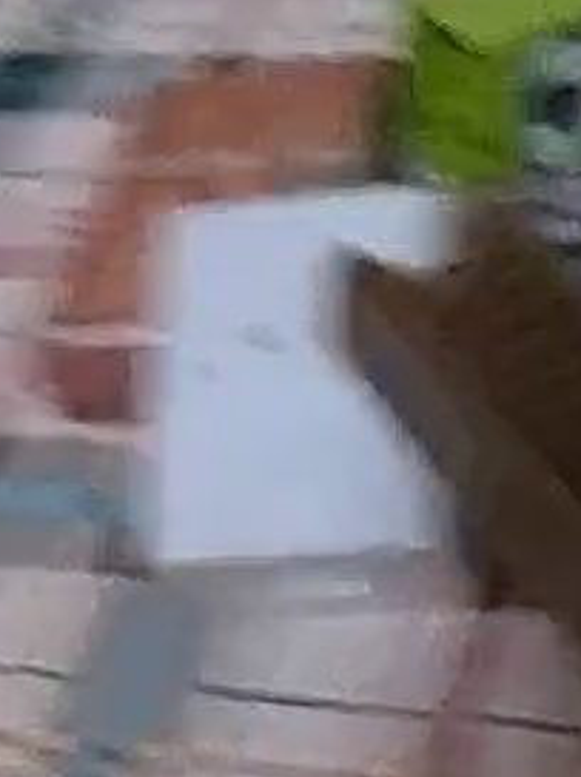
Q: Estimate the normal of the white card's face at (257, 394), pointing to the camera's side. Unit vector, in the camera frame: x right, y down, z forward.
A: x=-0.28, y=-0.40, z=-0.87
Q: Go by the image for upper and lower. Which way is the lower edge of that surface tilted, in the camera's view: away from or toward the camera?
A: Toward the camera
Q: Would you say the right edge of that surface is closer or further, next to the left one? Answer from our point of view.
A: Closer
